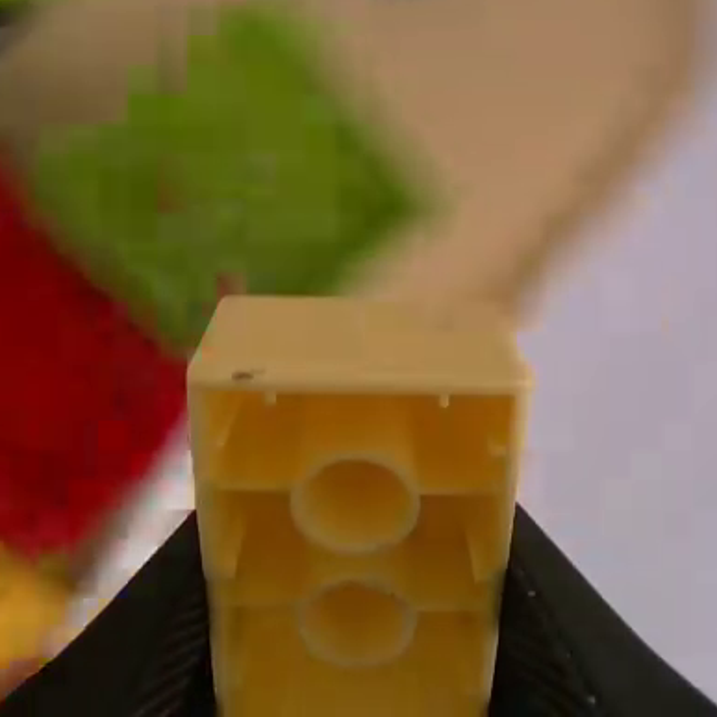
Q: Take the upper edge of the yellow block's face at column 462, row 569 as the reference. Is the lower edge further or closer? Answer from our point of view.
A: further
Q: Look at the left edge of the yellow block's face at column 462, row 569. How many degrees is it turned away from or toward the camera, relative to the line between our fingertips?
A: toward the camera by 1 degree
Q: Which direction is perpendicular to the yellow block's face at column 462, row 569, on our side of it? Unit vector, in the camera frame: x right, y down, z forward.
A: (0.02, 0.38, -0.92)
